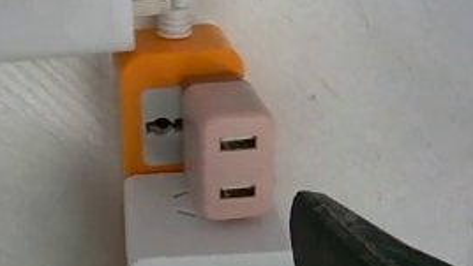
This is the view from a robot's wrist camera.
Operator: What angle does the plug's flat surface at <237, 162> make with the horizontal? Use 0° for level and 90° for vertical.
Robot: 6 degrees.
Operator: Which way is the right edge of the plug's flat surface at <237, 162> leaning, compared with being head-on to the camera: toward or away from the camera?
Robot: Away.
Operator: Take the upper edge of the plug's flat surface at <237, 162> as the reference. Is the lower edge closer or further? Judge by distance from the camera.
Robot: Further.
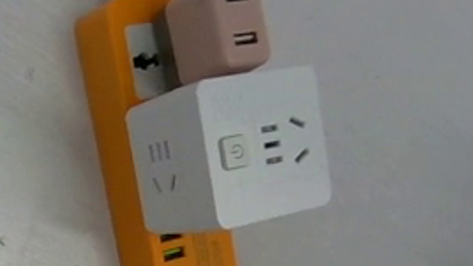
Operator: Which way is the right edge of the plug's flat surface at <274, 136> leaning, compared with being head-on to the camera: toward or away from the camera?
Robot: Away.
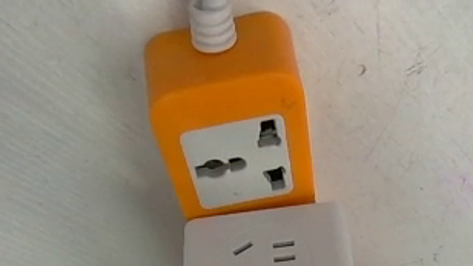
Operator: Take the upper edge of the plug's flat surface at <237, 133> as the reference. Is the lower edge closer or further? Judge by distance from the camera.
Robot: Further.
